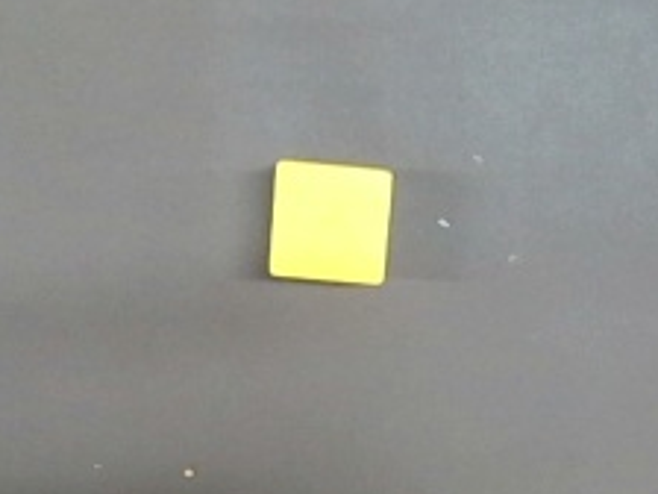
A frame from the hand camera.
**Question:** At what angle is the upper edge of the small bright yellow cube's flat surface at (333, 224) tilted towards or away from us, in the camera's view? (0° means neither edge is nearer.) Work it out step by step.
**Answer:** Normal (right, down, forward): [-0.07, 0.08, -0.99]
Result: 4° towards us

